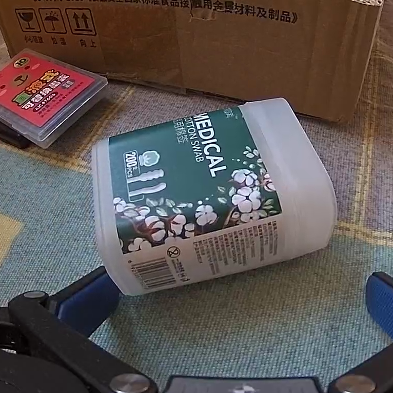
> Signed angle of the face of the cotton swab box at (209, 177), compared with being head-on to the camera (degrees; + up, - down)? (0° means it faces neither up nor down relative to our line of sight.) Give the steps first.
Normal (right, down, forward): (-0.11, -0.57, -0.81)
Result: 38
